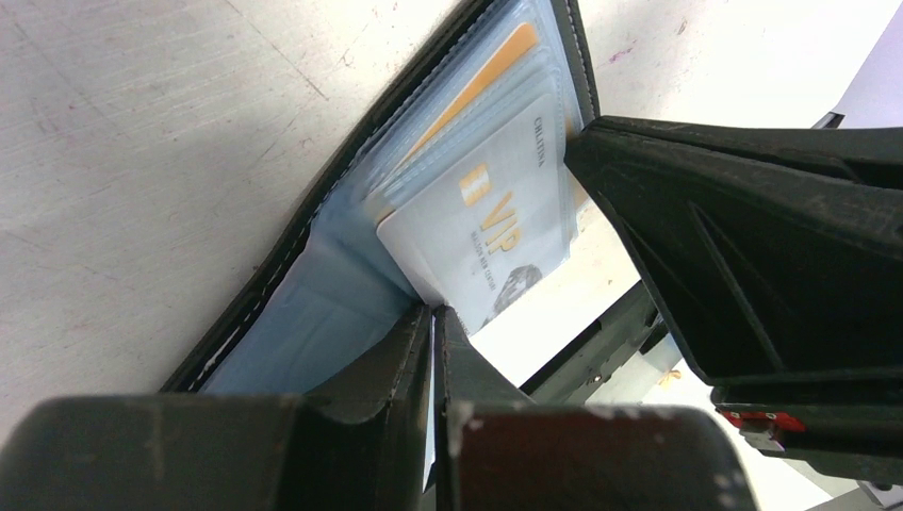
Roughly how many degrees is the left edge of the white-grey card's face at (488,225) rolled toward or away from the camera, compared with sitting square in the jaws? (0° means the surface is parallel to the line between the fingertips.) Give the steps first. Normal (right, down, forward): x=0.61, y=0.53, z=-0.59
Line between the fingertips: x=1.00, y=0.01, z=-0.01
Result: Toward the camera by 38 degrees.
